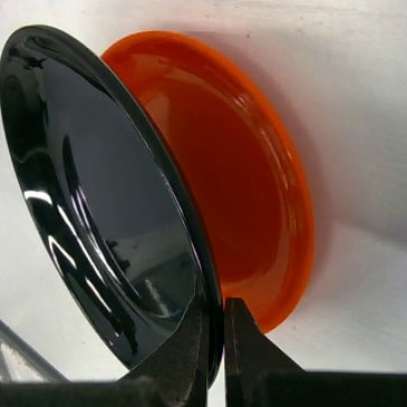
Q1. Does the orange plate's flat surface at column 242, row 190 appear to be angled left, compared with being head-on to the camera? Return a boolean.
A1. True

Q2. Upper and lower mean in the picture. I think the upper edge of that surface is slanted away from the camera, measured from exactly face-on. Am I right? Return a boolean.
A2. False

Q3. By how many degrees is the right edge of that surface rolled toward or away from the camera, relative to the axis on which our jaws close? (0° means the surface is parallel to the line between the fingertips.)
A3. 44° toward

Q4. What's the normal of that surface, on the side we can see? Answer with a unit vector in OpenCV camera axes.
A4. x=-0.71, y=0.32, z=-0.62

